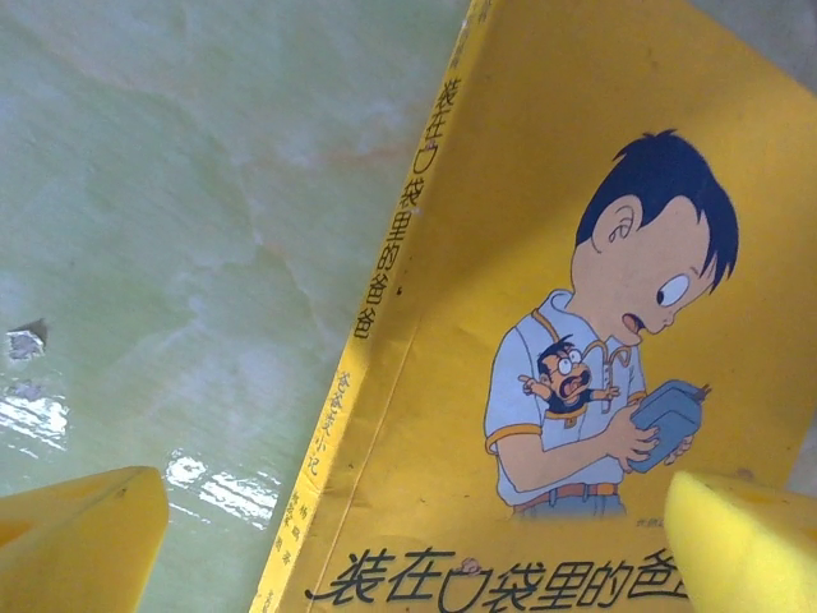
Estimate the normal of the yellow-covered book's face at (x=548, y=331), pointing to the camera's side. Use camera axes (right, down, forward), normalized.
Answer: [0.30, 0.20, -0.93]
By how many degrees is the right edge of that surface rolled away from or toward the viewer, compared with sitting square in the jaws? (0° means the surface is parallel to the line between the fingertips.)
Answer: away by 19 degrees
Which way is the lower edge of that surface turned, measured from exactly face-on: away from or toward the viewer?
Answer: away
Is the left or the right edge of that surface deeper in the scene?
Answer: right
